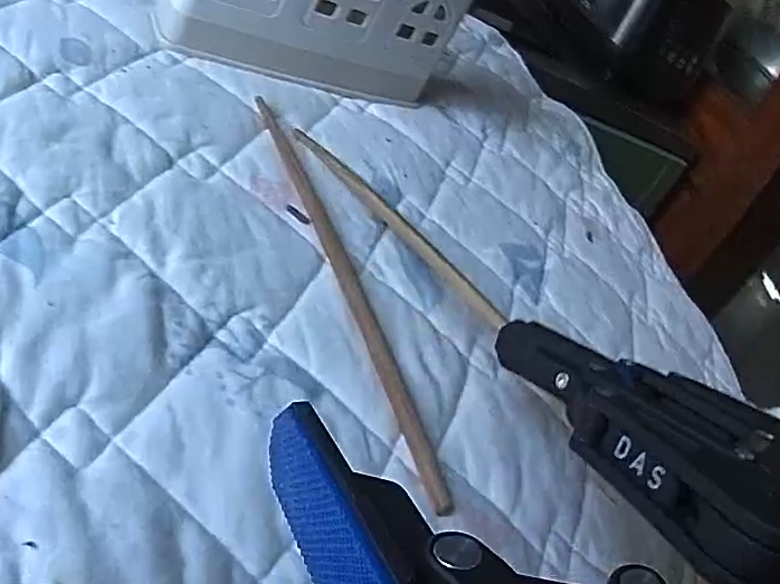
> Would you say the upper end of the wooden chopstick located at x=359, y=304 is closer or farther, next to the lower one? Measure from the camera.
Farther.
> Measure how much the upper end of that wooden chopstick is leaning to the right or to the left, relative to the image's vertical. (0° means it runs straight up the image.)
To the left by 24°.
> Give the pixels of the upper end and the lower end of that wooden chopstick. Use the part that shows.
x=256, y=98 and x=444, y=516
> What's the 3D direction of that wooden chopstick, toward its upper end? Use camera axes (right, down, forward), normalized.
[-0.39, -0.76, 0.51]
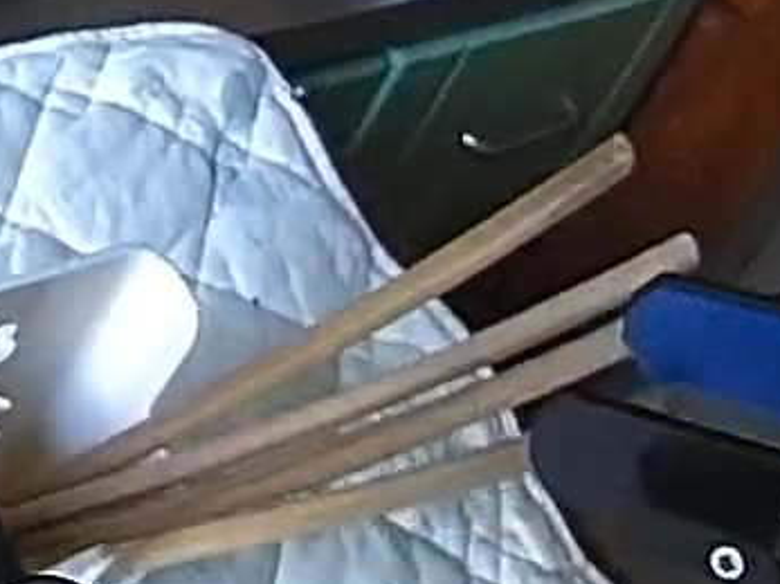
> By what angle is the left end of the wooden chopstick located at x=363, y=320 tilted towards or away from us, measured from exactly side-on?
Away from us by 15°.
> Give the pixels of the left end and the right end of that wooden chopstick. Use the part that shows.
x=79, y=473 and x=632, y=146
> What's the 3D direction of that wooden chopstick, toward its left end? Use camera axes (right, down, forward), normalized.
[-0.86, 0.47, 0.22]
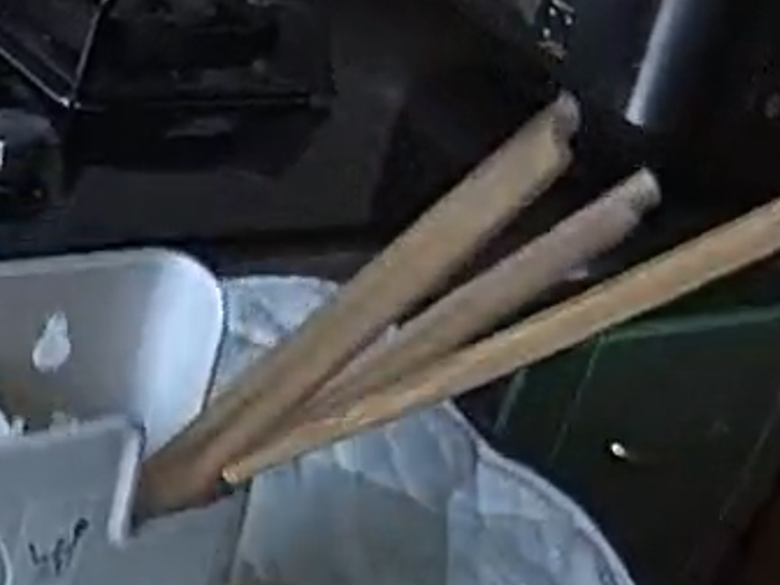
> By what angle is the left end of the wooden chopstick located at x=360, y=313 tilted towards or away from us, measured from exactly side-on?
Away from us by 8°.
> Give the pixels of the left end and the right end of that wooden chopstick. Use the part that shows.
x=132, y=509 and x=582, y=112
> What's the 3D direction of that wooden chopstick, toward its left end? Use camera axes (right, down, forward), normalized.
[-0.75, 0.65, 0.11]
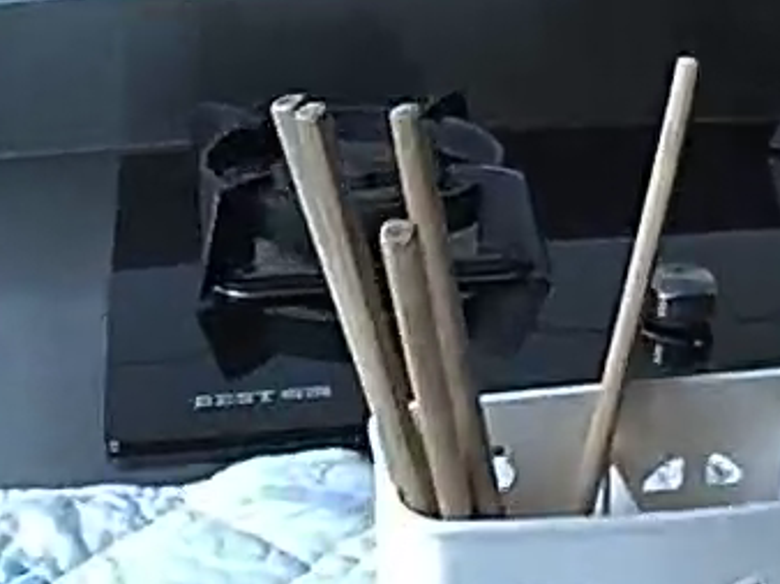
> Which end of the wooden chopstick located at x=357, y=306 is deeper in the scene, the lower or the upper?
The lower end.
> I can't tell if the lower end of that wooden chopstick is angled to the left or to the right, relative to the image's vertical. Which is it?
To the right.
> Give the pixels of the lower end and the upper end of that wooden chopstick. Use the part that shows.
x=426, y=517 and x=289, y=95
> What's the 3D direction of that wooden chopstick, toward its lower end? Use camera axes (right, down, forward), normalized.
[0.27, 0.85, 0.44]
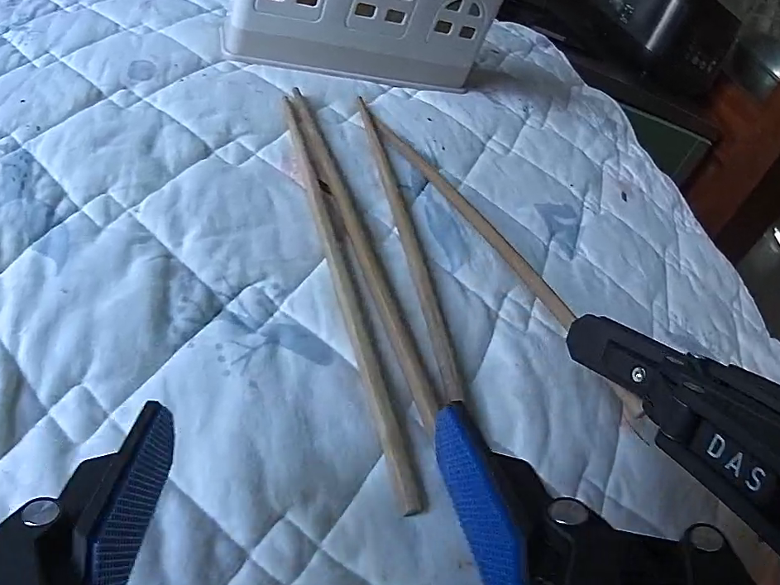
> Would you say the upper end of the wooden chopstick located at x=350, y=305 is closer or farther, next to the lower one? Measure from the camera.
Farther.
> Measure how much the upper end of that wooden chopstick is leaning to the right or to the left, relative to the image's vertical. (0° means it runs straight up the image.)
To the left by 17°.
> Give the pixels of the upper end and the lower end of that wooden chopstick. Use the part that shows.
x=283, y=98 and x=413, y=514
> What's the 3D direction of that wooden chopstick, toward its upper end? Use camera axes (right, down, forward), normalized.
[-0.30, -0.79, 0.53]
